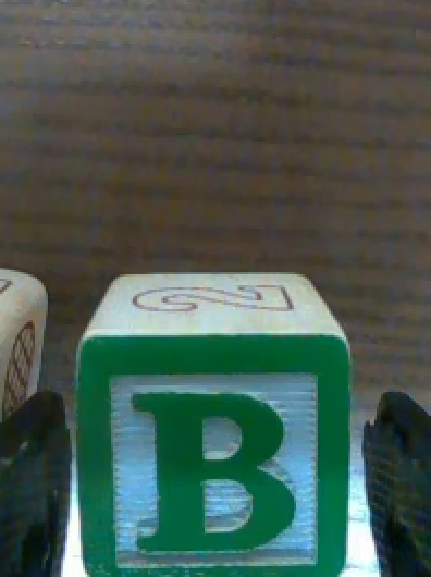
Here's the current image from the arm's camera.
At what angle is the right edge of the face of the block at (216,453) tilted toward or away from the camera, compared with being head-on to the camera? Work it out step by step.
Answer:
Normal (right, down, forward): [0.03, 0.24, -0.97]
Result: Away from the camera by 2°.
